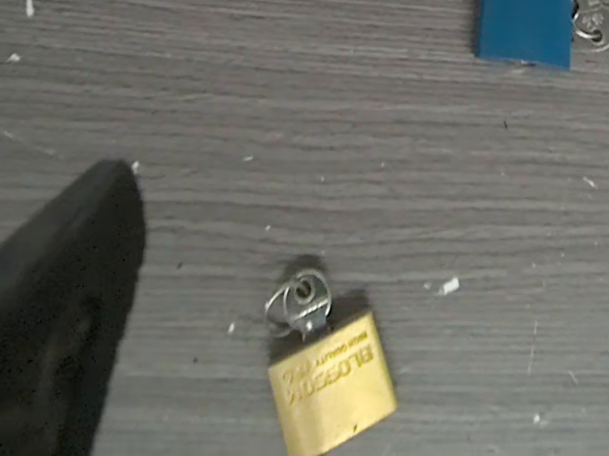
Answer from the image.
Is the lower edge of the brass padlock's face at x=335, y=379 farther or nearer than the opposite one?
farther
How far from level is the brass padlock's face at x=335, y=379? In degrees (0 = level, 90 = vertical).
2°
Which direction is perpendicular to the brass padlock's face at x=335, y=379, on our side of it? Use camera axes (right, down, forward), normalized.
[-0.04, 0.09, -1.00]
